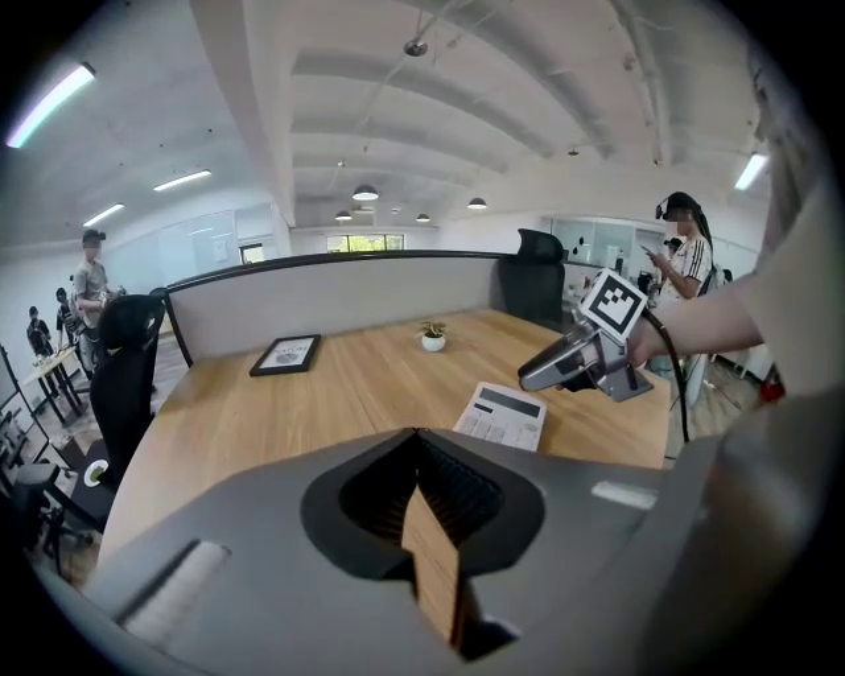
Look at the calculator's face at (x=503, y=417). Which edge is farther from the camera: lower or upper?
the upper edge

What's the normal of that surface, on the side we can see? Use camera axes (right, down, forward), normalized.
(-0.07, -0.82, -0.57)

